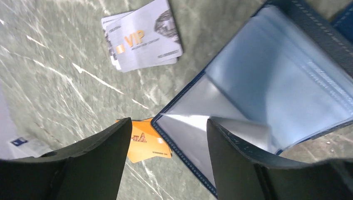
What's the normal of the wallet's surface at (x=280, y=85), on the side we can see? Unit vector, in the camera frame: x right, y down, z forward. (-0.41, 0.34, -0.85)
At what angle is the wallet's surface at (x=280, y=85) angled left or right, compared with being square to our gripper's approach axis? 27 deg left
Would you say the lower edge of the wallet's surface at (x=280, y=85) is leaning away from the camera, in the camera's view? yes
